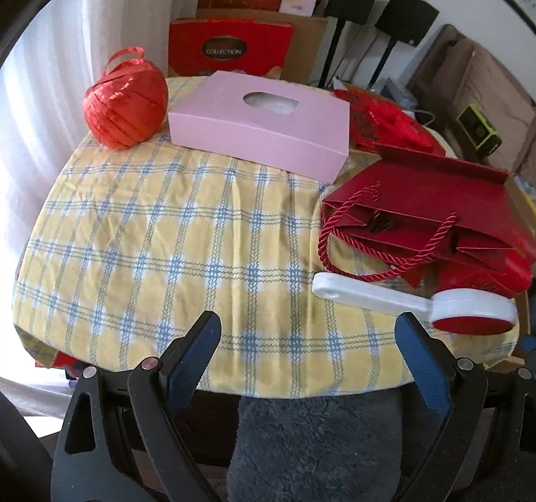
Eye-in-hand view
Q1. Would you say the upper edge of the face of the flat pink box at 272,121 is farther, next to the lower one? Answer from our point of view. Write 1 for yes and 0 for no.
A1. 1

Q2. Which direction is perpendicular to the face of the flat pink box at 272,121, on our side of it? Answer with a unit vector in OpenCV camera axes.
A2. x=0.13, y=-0.44, z=-0.89

